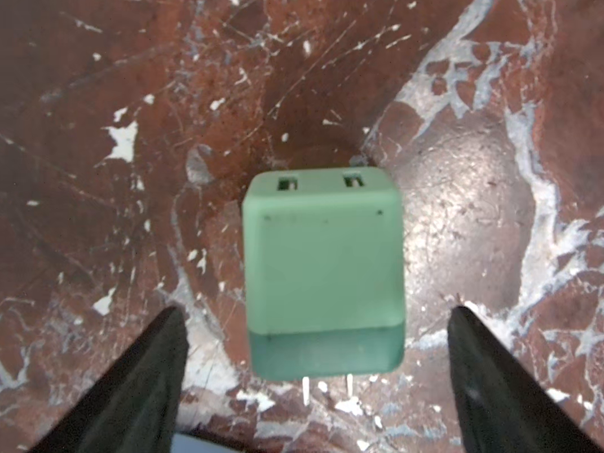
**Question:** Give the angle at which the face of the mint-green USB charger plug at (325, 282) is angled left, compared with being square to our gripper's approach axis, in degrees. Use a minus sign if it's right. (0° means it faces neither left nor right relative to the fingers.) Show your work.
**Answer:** Normal (right, down, forward): (0.01, 0.38, -0.92)
Fingers: (0.02, -0.67, 0.74)
Result: -2

